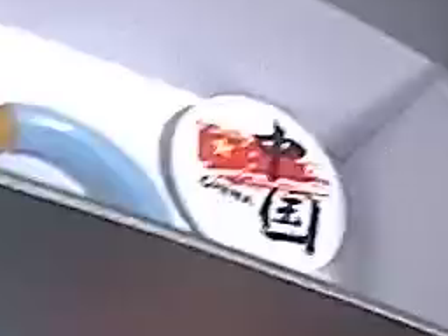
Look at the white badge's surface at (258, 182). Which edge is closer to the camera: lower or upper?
lower

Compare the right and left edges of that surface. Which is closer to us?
left

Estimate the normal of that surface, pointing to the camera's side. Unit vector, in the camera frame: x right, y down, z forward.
(0.52, -0.48, -0.71)

